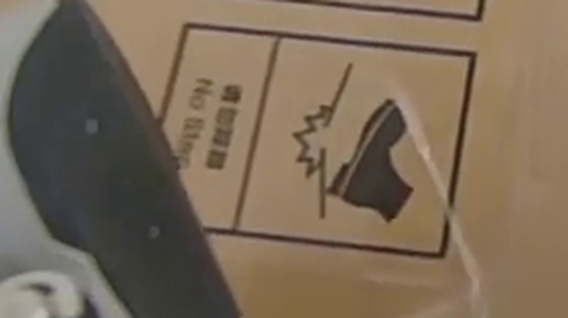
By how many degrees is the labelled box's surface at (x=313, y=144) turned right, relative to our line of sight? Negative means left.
-16
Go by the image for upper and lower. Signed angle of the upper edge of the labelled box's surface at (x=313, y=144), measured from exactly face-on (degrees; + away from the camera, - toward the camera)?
11
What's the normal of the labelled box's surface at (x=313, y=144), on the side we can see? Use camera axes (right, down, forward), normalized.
x=-0.31, y=-0.17, z=-0.94
